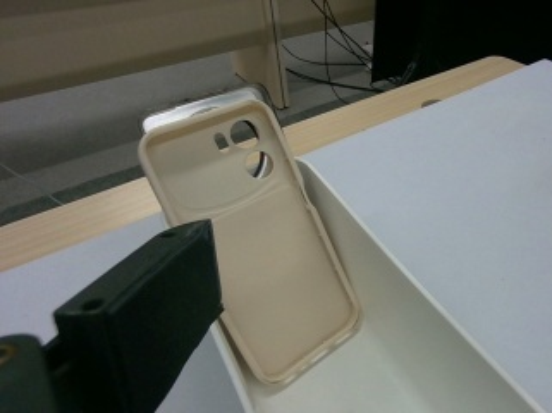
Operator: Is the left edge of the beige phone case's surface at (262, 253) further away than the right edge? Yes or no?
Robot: No.
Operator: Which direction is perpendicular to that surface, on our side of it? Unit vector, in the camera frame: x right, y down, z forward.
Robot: x=0.24, y=-0.01, z=-0.97
